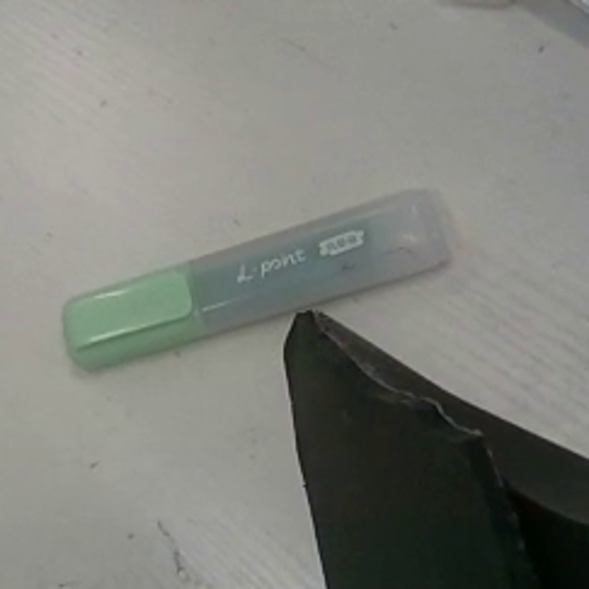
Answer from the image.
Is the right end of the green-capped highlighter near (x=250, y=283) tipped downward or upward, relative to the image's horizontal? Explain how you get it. Ends: right (x=446, y=222); left (x=65, y=341)
Result: up
